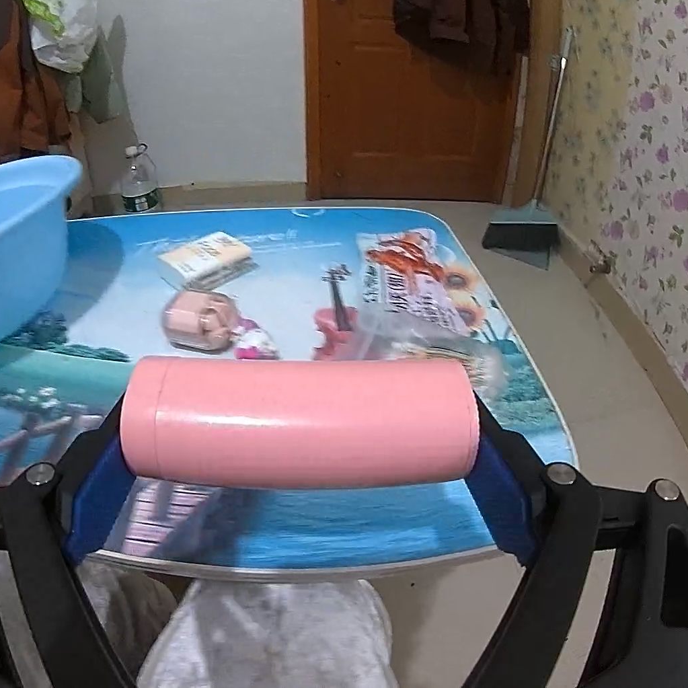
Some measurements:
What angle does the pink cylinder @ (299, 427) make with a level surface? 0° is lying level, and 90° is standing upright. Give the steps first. Ends: right (478, 419); left (120, 415)
Axis, left to right (right, down, forward): (0.99, 0.01, 0.13)
Up: (0.06, -0.74, -0.68)
Result: 2°.
